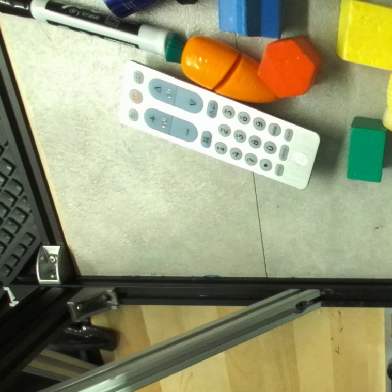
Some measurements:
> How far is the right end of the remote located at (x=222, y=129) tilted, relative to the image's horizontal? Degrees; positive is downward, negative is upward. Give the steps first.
Ends: right (x=313, y=166); left (x=118, y=86)
Result: 22
